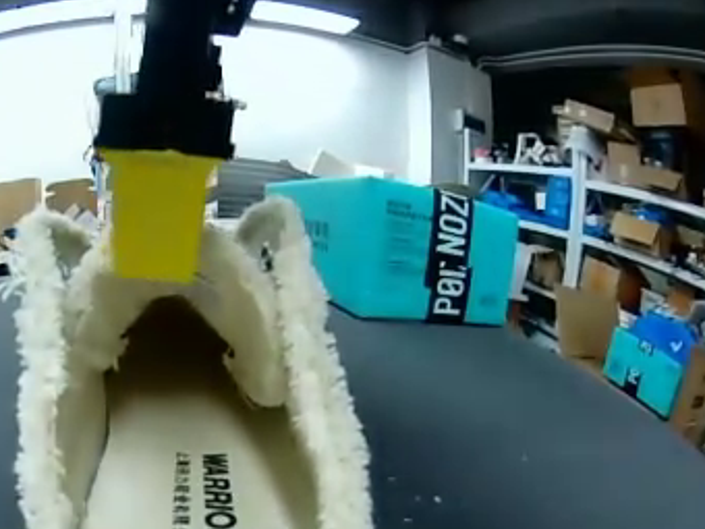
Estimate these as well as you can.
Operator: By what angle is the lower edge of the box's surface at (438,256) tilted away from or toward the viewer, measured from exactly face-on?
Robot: away by 11 deg
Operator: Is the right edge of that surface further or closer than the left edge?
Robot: further
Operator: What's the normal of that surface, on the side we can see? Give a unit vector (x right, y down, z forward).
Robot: (0.47, 0.15, -0.87)
